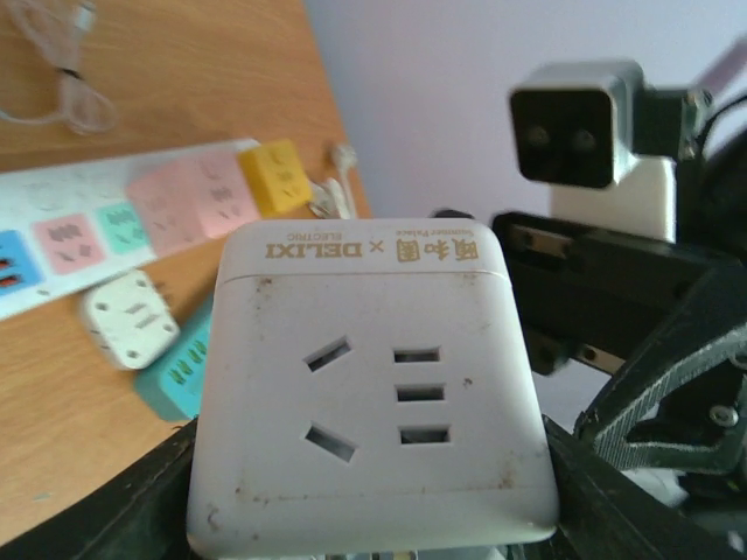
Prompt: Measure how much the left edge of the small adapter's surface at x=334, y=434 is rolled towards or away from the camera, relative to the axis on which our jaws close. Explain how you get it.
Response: Normal (right, down, forward): [0.05, -0.50, -0.86]
Line between the fingertips: [1.00, 0.01, -0.01]
Result: 3 deg towards the camera

